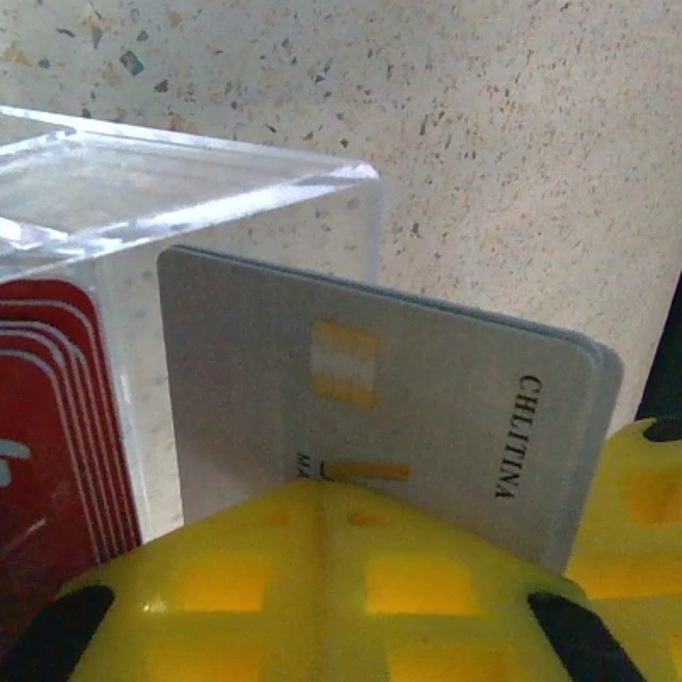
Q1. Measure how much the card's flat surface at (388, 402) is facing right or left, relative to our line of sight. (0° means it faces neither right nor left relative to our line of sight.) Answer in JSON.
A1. {"direction": "left", "degrees": 27}

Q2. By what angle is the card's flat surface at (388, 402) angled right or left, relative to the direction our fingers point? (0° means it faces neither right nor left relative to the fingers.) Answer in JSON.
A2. {"direction": "left", "degrees": 28}

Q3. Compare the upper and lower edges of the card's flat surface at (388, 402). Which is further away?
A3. lower

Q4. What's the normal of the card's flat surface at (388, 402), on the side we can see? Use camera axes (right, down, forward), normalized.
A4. [-0.45, 0.43, -0.78]

